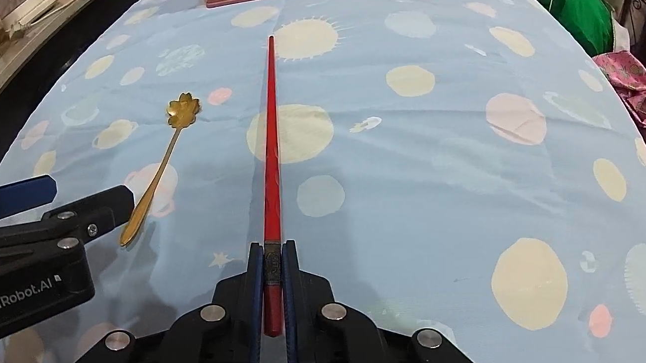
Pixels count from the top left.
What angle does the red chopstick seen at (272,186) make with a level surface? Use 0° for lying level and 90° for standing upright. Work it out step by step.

Ends: upper (270,36); lower (274,336)
Axis, lower to upper (right, down, forward): x=-0.11, y=-0.77, z=0.63
Up: x=-0.09, y=-0.56, z=-0.83
Result: 5°

